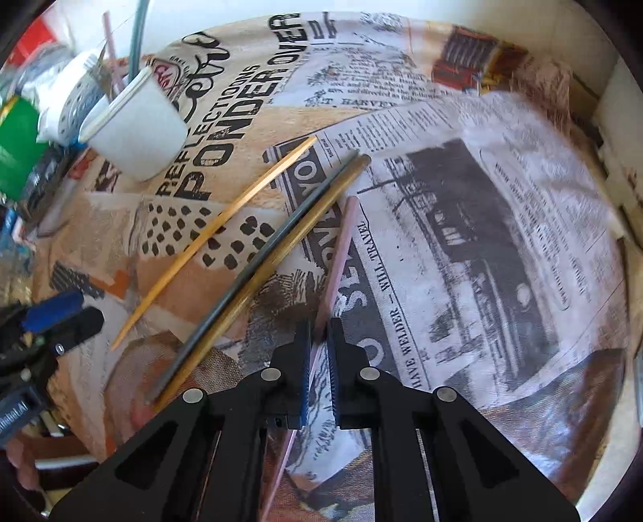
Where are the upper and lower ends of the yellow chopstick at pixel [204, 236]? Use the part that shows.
[316, 138] and [111, 350]
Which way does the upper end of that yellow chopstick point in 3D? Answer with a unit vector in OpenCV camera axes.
(0.72, -0.68, 0.09)
